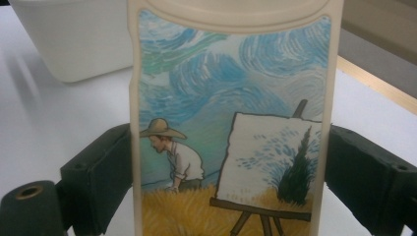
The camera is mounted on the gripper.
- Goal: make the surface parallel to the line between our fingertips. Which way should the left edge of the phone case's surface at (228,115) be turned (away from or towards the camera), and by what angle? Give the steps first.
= Normal (right, down, forward): [-0.01, 0.15, -0.99]
Line between the fingertips: [1.00, 0.01, 0.01]
Result: Turn it 1° towards the camera
